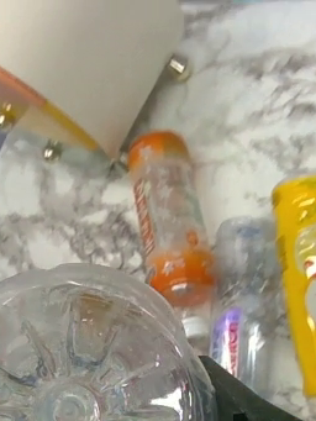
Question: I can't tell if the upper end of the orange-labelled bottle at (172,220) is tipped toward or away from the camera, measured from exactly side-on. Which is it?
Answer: Away.

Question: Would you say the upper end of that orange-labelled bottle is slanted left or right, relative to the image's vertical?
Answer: Left.

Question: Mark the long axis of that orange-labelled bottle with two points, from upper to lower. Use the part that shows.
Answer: (157,131) and (187,307)

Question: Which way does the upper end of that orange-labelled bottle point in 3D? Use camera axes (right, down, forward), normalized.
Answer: x=-0.14, y=-0.83, z=0.55

